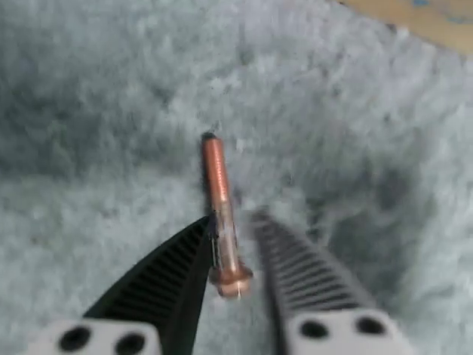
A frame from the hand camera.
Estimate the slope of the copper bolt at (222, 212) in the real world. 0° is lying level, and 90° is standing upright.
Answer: 6°
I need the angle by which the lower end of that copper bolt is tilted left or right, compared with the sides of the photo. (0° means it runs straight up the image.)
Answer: right by 9°
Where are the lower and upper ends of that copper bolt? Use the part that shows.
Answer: (235, 297) and (210, 132)
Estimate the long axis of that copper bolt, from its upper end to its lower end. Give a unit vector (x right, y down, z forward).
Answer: x=0.15, y=0.99, z=-0.01
